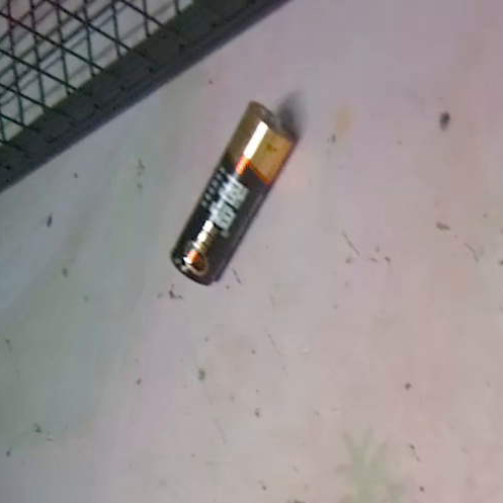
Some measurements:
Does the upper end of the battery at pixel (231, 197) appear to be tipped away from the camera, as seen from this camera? No.
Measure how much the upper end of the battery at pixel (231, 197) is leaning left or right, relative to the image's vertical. Right by 29°.
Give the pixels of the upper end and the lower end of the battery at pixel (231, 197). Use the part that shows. (276, 115) and (187, 277)
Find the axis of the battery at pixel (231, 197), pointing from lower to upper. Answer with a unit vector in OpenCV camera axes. (0.53, -0.78, -0.33)
